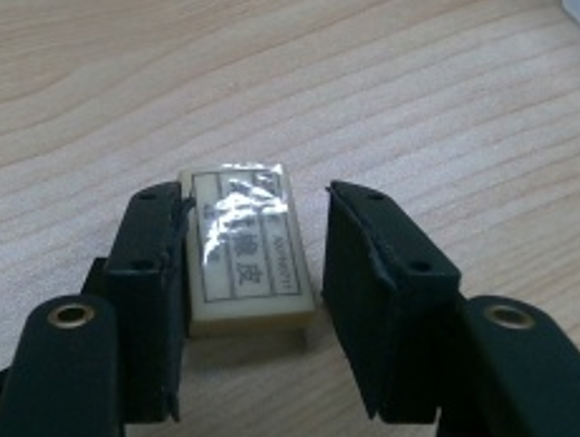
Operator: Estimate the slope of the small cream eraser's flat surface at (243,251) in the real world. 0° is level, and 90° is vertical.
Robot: 2°
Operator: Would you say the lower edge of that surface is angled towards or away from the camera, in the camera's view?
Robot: towards
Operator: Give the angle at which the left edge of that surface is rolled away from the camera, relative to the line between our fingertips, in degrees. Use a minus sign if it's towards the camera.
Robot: -3
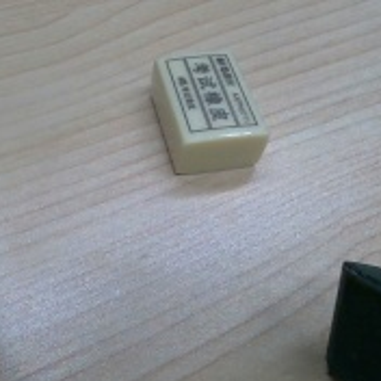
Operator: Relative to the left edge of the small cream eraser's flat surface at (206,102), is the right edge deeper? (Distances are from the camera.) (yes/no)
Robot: yes
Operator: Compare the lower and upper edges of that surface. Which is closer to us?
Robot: the lower edge
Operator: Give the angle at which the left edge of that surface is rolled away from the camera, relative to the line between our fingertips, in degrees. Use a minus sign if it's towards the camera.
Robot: 1
